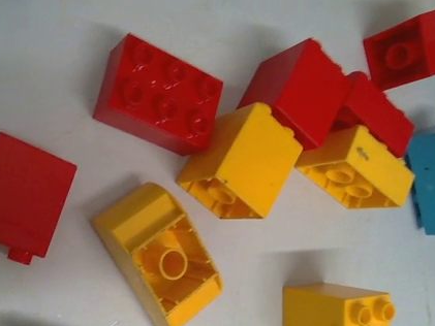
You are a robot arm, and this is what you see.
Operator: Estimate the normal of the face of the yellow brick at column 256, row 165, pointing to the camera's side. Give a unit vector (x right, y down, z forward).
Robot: (0.58, -0.13, -0.80)
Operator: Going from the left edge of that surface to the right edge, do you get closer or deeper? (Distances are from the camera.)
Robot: Deeper
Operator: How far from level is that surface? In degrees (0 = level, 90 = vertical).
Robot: 1°
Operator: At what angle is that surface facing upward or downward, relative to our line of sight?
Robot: Upward by 9°
